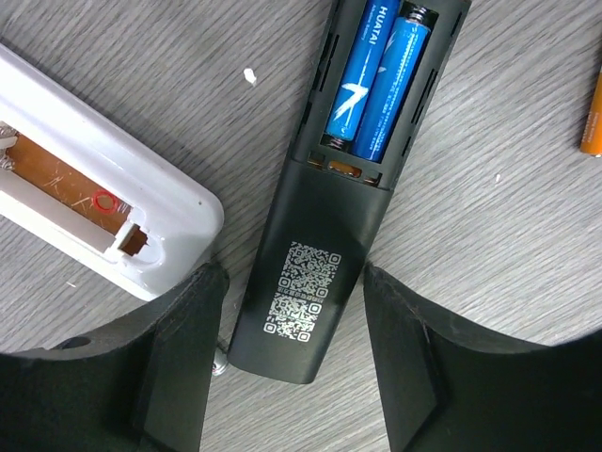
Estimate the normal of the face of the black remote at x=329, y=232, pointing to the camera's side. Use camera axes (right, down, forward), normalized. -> x=0.00, y=0.35, z=-0.94
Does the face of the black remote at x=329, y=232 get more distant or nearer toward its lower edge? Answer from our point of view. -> More distant
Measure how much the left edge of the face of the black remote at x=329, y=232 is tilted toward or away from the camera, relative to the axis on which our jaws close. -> 0°
